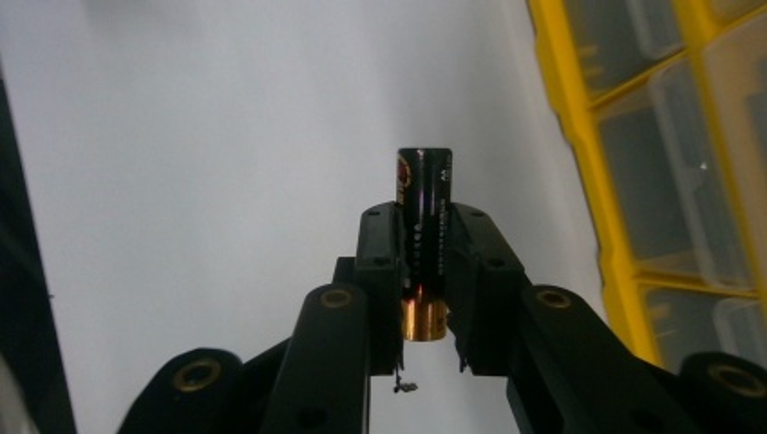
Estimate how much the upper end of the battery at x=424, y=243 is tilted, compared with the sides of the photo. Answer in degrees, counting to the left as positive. 1
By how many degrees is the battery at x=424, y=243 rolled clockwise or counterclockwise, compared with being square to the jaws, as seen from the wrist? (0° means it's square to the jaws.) CCW by 2 degrees
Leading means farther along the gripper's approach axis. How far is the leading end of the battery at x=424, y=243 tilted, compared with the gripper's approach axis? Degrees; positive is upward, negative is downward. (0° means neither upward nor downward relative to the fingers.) 75
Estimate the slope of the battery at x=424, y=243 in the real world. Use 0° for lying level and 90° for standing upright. 7 degrees
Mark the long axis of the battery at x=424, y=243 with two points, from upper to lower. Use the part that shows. x=422, y=148 and x=426, y=341
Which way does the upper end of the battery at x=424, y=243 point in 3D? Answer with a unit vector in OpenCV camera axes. x=-0.03, y=-1.00, z=-0.05
